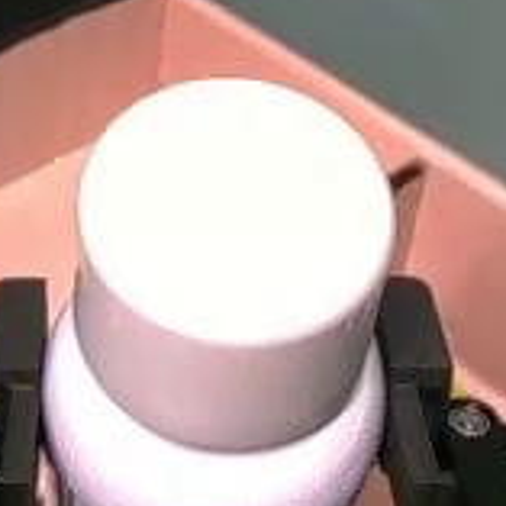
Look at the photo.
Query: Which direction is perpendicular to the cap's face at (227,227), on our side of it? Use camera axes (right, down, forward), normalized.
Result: [0.06, -0.61, -0.79]
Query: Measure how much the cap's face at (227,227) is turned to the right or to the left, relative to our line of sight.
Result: To the right by 3°
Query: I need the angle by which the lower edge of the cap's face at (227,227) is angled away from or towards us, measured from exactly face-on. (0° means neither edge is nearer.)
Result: Towards us by 38°
